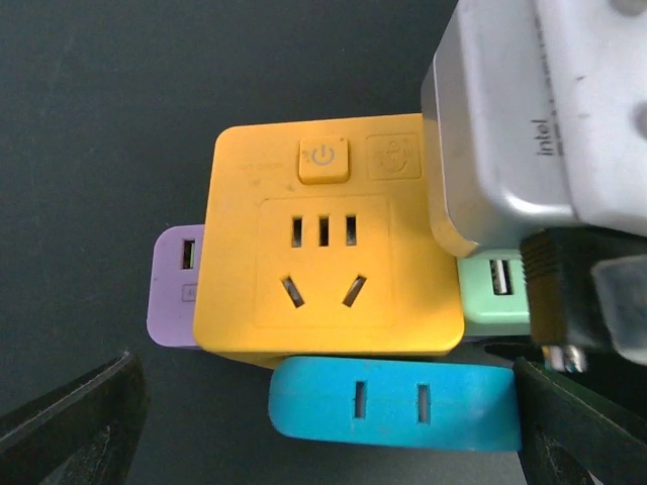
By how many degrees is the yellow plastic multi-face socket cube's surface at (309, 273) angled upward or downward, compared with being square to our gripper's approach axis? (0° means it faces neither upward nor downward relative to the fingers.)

43° up

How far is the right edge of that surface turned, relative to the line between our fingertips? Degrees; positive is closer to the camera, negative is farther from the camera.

7

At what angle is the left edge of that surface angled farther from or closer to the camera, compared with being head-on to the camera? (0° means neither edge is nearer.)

10° farther

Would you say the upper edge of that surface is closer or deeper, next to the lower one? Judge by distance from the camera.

Deeper

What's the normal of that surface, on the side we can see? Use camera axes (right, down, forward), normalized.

x=-0.13, y=-0.31, z=-0.94

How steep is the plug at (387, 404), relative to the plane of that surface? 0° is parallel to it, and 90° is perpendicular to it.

6°

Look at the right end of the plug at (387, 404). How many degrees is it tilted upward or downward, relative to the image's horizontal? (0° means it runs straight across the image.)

3° down

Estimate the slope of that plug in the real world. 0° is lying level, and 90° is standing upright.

5°

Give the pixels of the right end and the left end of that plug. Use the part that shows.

(518, 411) and (268, 397)

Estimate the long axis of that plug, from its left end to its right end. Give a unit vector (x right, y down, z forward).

x=1.00, y=0.04, z=-0.04

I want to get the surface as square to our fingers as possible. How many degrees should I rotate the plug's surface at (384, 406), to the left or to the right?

Turn it 1° right

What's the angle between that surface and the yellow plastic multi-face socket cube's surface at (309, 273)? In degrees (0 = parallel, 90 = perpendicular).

6°

